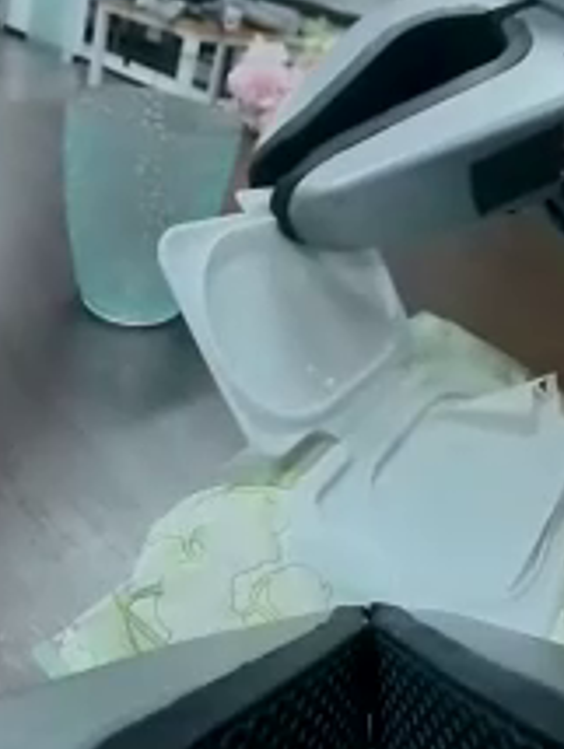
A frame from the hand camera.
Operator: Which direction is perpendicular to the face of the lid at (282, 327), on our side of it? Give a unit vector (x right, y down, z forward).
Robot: [0.50, 0.01, -0.87]
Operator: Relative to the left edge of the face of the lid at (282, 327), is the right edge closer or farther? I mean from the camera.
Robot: Farther
